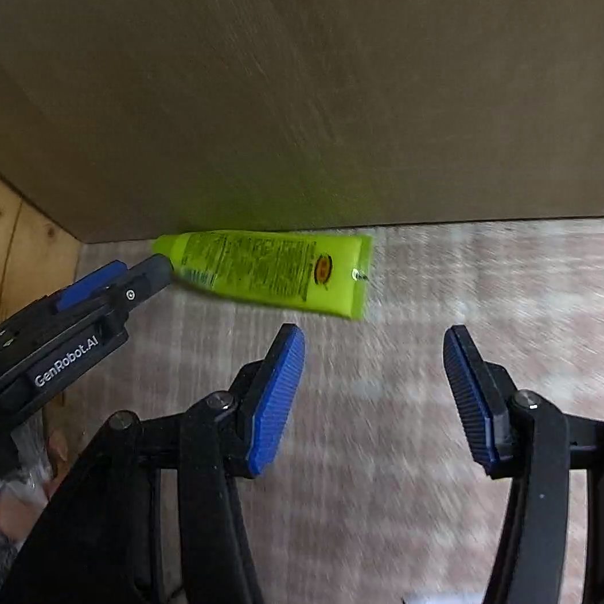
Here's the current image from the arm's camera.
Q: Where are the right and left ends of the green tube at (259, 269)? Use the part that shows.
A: (368, 283) and (151, 251)
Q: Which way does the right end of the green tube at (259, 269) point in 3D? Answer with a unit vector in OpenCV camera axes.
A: (0.89, 0.14, -0.44)
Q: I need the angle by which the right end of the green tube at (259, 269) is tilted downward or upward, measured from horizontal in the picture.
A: 8 degrees down.
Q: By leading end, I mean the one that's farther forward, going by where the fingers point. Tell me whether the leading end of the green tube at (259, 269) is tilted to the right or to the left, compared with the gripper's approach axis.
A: Left.
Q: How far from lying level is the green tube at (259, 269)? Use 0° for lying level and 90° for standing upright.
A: 4 degrees.
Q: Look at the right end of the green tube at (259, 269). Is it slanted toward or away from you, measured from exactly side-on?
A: Toward.
